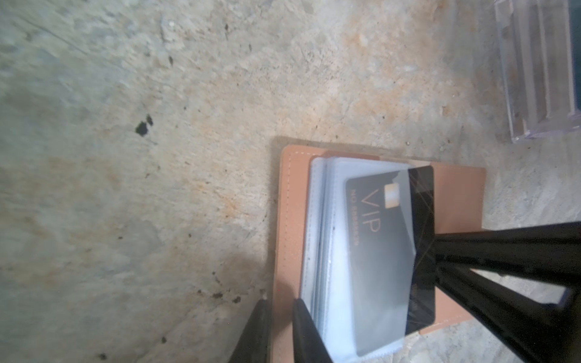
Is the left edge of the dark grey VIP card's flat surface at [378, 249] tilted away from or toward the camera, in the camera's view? Toward.
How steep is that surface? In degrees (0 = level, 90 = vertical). 3°.
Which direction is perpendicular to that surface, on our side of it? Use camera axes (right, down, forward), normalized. x=0.35, y=0.03, z=-0.94
